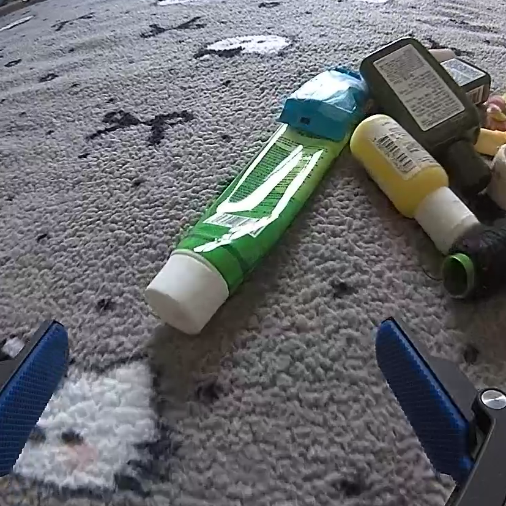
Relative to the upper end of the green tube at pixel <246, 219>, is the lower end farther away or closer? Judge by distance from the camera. Closer
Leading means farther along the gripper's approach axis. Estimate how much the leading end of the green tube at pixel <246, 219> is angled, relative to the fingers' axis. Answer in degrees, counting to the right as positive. 36
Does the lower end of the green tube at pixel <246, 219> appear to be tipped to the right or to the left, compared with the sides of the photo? Left
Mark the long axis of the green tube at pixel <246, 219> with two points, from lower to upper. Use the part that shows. <162, 319> and <329, 117>
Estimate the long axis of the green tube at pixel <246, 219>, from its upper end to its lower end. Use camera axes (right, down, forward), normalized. (-0.48, 0.65, -0.59)
